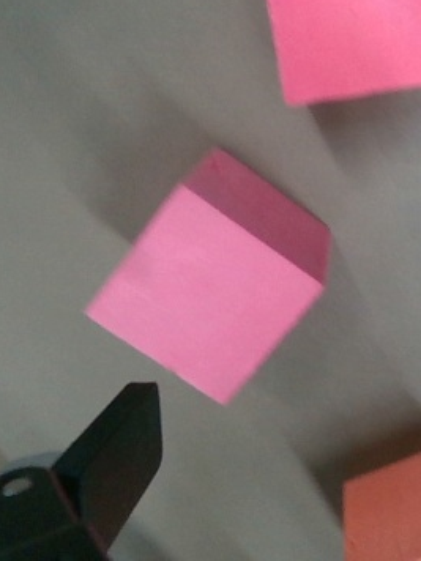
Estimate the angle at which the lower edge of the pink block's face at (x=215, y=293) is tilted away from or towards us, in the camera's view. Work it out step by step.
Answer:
Normal (right, down, forward): [-0.20, 0.41, -0.89]
Result: Away by 26°
